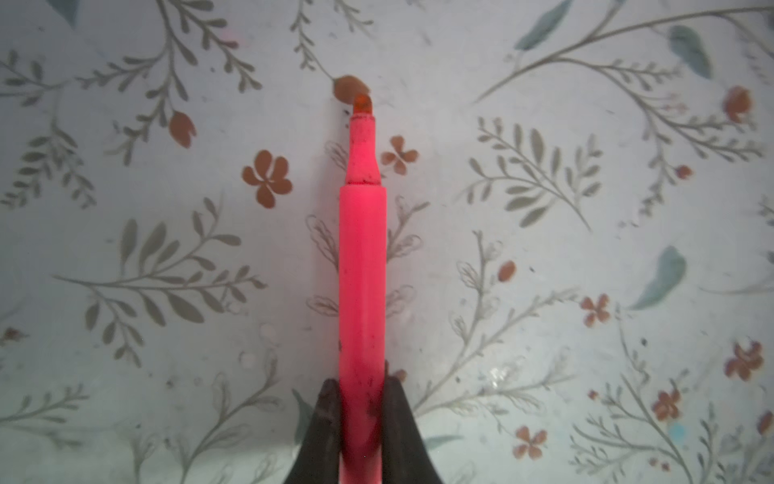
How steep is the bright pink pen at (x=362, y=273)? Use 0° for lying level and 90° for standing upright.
3°
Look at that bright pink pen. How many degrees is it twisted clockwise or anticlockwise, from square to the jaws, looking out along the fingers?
1° clockwise
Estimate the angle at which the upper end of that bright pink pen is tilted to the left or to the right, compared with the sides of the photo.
1° to the right
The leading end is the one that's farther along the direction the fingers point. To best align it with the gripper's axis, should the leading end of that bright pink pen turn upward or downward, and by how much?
Turn it 66° downward
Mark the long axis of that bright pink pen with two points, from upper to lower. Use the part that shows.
(x=363, y=94) and (x=359, y=483)
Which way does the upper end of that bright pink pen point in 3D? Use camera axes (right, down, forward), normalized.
[0.01, -1.00, -0.05]
